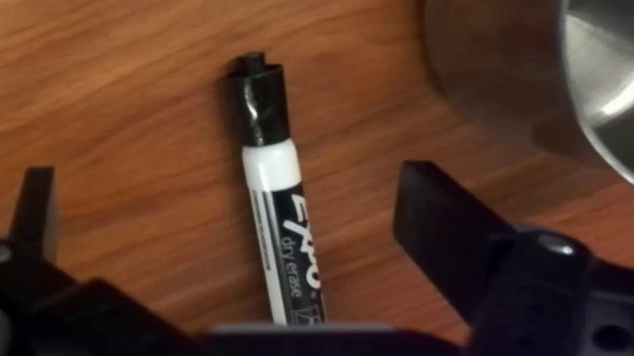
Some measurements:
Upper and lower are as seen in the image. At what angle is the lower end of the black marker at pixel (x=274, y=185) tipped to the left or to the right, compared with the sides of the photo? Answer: 11° right
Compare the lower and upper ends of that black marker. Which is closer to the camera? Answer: Upper
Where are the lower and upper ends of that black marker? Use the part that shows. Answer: (x=301, y=326) and (x=249, y=53)
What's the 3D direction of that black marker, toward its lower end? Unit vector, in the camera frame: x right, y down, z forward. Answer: [0.15, 0.95, 0.26]
